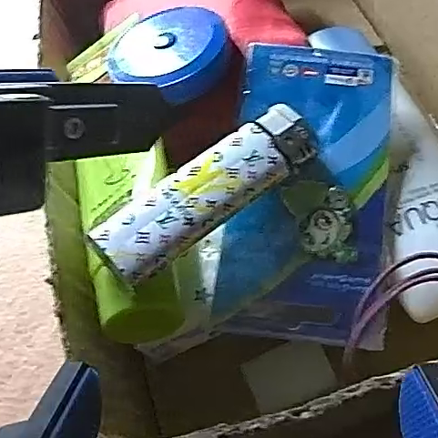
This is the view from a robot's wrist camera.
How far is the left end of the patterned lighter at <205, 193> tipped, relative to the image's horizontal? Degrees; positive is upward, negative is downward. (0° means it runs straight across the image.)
-35
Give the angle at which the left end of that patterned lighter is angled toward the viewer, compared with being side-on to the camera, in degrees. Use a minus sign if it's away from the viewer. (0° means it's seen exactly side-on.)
22
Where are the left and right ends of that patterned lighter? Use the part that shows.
<106, 263> and <305, 124>
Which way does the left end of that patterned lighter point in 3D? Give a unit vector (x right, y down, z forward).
[-0.76, 0.55, -0.35]
